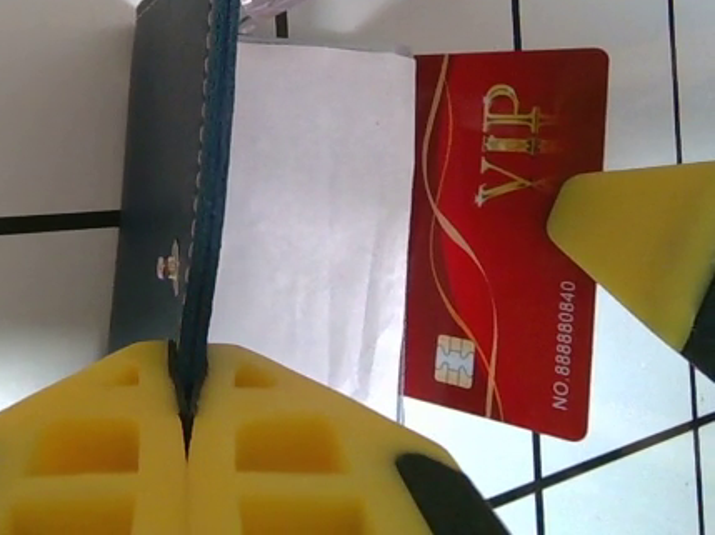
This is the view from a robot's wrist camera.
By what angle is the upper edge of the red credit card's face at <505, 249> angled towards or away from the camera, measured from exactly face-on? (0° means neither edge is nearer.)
away from the camera by 1°
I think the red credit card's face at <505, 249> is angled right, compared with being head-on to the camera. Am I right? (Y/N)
N
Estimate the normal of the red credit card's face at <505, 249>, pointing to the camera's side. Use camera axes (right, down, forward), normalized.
(-0.42, 0.00, -0.91)
